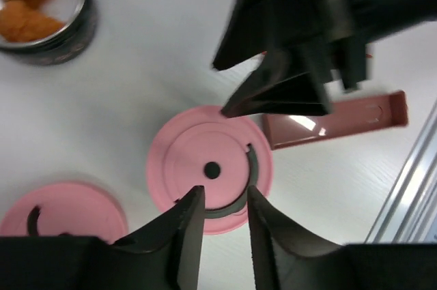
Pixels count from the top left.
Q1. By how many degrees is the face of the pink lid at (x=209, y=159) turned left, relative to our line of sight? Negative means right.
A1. -11

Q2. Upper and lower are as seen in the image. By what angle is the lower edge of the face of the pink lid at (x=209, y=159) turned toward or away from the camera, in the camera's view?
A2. 3 degrees away from the camera

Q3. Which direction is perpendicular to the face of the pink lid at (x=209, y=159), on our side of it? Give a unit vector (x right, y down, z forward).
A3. x=0.23, y=0.01, z=-0.97

